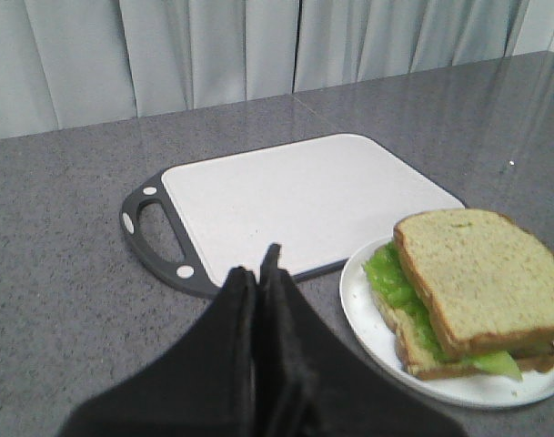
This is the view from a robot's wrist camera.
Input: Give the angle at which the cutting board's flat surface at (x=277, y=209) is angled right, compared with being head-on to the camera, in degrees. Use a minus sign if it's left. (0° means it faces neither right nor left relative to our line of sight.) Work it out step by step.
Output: Normal (right, down, forward): (0.03, -0.80, -0.60)
Result: 3
